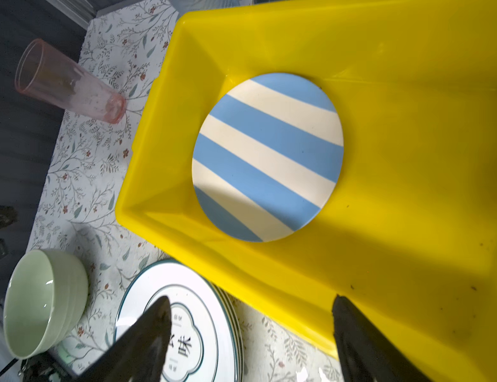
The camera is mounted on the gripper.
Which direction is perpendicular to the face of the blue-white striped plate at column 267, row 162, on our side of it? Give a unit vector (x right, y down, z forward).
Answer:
(-0.46, -0.16, -0.88)
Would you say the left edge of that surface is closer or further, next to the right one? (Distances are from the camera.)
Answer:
Further.
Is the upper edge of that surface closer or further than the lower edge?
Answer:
Further.
